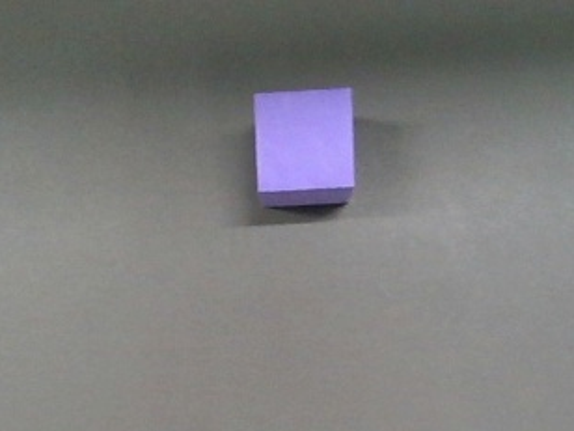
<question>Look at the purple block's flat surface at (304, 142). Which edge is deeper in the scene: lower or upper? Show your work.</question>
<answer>Normal (right, down, forward): x=-0.02, y=-0.14, z=-0.99
Result: upper</answer>
